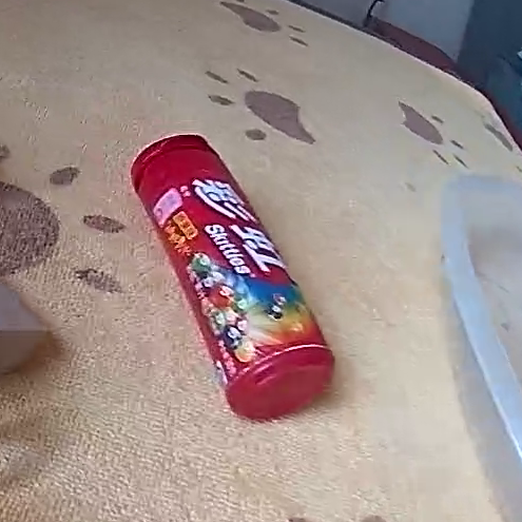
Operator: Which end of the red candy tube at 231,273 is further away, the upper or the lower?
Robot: Upper.
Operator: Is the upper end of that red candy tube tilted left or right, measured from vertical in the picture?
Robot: Left.
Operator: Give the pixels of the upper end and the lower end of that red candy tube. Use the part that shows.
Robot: 157,140 and 291,412
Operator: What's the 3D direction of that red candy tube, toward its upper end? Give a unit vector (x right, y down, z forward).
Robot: (-0.42, -0.72, 0.56)
